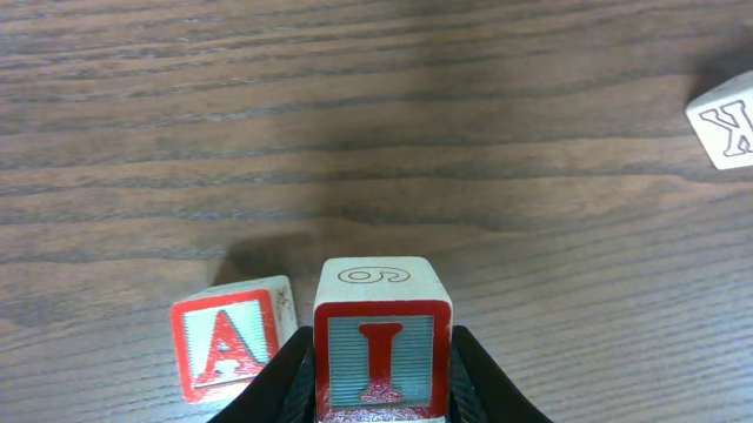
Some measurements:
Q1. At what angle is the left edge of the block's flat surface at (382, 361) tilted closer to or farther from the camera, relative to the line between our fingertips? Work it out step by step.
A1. Normal (right, down, forward): x=0.07, y=0.11, z=-0.99
Line between the fingertips: x=1.00, y=0.01, z=-0.01
Result: closer to the camera by 4°

